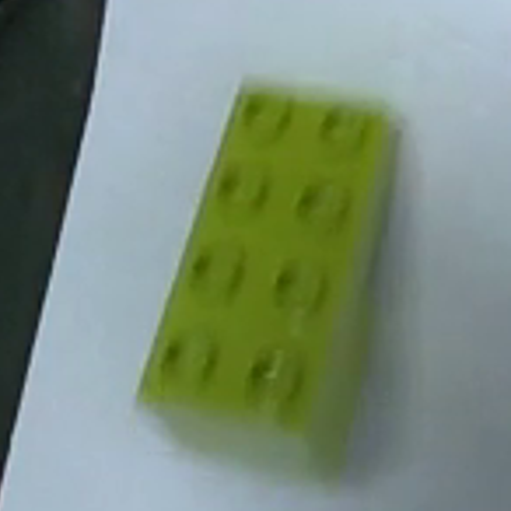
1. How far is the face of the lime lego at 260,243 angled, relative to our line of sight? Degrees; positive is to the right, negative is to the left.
-11
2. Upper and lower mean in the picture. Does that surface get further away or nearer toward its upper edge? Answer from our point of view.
further away
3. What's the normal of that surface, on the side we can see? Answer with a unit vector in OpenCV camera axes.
(-0.19, -0.32, -0.93)
